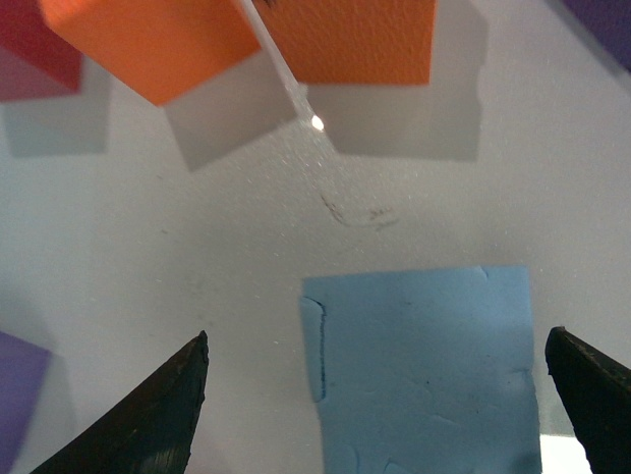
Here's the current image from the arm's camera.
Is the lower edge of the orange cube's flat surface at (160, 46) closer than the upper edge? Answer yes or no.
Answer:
No.
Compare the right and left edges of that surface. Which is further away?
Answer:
Right.
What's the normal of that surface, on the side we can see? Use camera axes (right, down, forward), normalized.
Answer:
(0.39, 0.90, -0.21)
